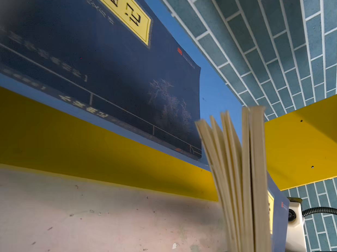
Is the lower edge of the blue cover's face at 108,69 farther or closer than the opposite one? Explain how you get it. Normal (right, down, forward): (0.69, -0.31, -0.66)
Result: closer
